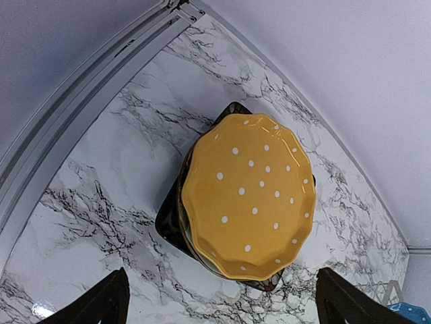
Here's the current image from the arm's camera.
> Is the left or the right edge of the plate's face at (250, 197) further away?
right
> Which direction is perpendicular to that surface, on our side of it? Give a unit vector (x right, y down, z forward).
(0.49, -0.13, -0.86)
